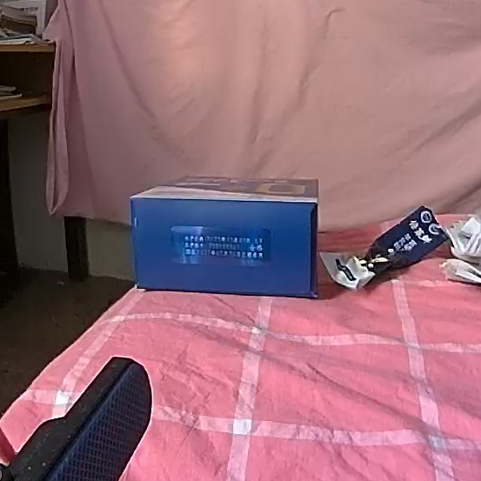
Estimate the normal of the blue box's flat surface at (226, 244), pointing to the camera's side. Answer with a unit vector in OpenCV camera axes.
(-0.15, 0.22, -0.96)
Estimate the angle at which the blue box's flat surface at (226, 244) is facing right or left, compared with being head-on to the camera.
Left by 10°
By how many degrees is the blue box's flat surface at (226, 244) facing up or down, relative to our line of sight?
Down by 13°
